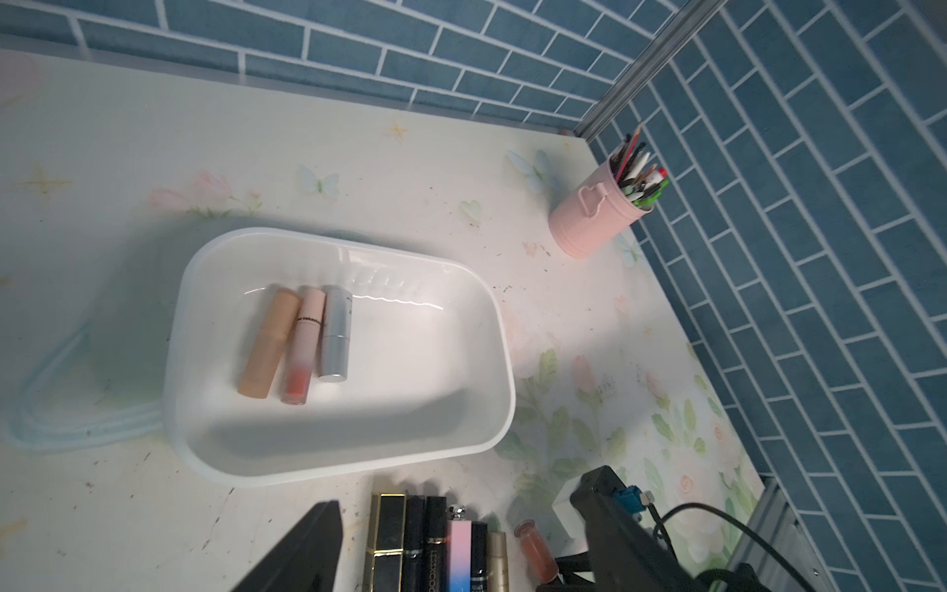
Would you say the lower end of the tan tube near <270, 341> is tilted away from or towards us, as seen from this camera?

towards

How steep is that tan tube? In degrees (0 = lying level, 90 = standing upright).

3°

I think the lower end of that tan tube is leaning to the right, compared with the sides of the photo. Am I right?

no

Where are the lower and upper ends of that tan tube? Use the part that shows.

<250, 397> and <289, 289>

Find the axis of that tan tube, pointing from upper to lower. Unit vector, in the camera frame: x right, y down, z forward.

(-0.10, 0.88, -0.47)

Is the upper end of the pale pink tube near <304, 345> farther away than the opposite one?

yes

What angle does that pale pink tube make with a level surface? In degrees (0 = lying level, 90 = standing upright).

1°

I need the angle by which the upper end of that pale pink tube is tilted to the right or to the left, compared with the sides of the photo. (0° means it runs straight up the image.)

11° right

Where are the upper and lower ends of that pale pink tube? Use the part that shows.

<315, 288> and <293, 404>

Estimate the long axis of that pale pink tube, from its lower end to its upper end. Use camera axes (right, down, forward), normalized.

(-0.03, -0.88, 0.47)

